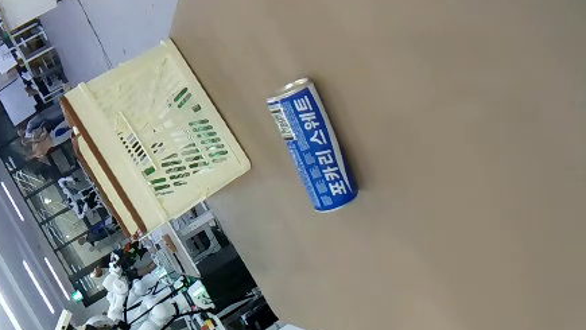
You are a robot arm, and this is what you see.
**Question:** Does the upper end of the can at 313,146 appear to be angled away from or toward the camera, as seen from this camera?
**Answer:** toward the camera

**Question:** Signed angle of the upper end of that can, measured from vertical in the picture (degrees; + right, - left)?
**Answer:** -22

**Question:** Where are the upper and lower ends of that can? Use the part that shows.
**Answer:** 287,85 and 338,208

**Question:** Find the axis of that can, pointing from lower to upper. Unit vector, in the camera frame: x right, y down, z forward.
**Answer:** [-0.37, -0.89, -0.27]

